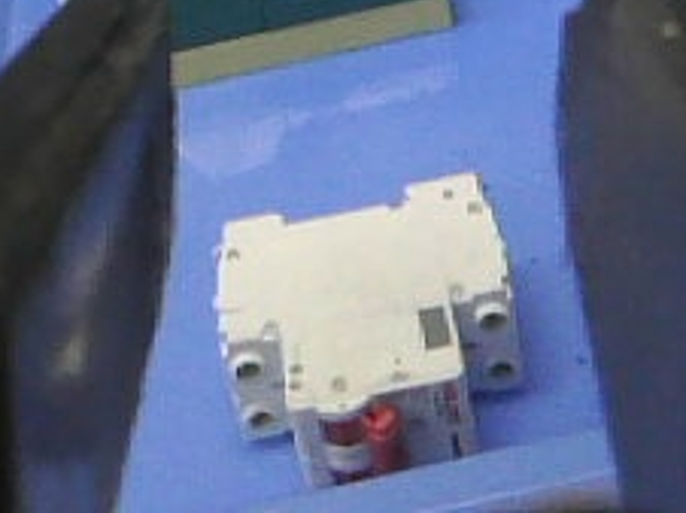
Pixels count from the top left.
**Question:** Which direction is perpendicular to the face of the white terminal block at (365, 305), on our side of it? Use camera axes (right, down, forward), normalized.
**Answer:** [-0.18, -0.68, -0.71]

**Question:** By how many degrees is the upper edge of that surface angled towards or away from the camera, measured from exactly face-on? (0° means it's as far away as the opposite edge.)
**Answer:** Away by 42°.

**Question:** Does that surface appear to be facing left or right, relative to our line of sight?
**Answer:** Left.

